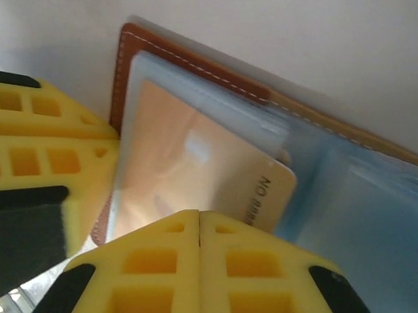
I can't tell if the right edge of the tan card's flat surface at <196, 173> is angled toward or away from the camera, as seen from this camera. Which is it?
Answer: Toward the camera
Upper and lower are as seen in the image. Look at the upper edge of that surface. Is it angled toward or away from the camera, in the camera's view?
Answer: Toward the camera
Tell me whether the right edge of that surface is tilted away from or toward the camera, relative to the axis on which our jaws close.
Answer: Toward the camera
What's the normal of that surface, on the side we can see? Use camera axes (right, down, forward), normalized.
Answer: (-0.60, 0.29, -0.74)
